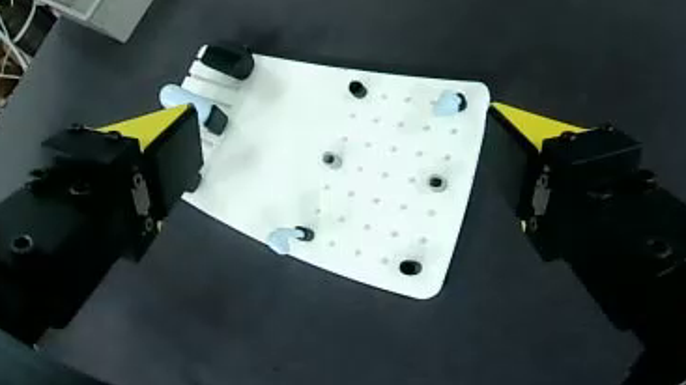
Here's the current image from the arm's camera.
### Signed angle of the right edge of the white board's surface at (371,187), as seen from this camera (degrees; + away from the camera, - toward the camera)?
-20

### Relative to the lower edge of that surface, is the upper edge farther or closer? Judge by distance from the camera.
farther

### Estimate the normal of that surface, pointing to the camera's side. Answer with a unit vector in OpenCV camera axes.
[-0.39, -0.20, -0.90]

